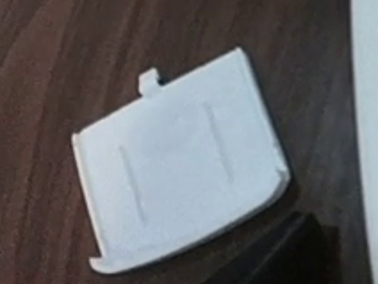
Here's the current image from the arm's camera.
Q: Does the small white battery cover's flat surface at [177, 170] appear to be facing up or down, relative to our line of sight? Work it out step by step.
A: Normal (right, down, forward): [-0.53, -0.23, -0.82]
Result: up
